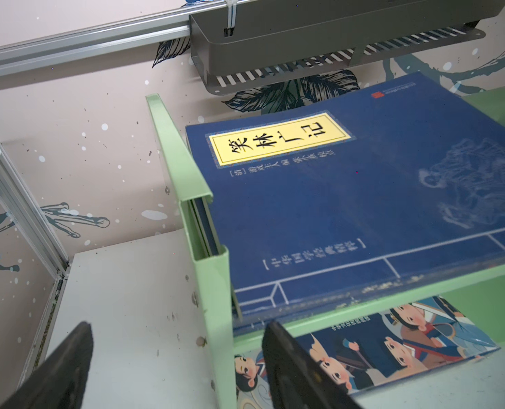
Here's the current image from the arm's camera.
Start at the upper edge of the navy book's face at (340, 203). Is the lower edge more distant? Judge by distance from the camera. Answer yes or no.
No.
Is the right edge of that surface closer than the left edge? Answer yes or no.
No.
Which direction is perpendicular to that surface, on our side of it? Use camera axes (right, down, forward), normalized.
x=0.13, y=-0.62, z=-0.78
